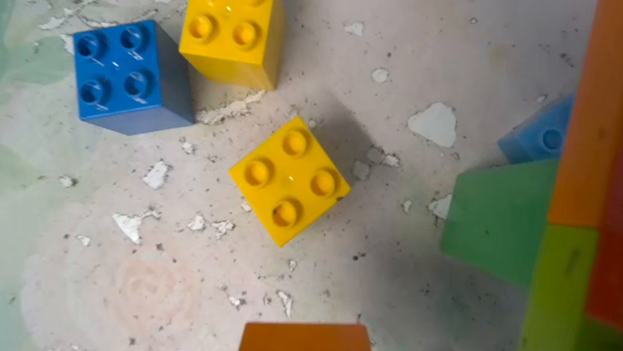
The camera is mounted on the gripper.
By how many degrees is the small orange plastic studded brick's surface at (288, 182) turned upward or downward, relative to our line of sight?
up by 4 degrees
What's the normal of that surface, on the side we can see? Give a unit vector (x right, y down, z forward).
[0.03, -0.09, -1.00]
